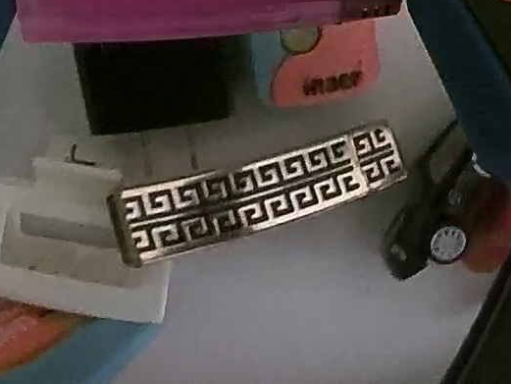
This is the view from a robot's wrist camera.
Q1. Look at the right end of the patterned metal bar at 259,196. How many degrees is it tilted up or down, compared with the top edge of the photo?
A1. Up by 16°.

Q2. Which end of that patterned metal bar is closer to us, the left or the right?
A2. Left.

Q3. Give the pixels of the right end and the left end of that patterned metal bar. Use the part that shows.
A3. 398,146 and 115,230

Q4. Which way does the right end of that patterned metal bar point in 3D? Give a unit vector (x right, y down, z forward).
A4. [0.88, -0.27, 0.38]

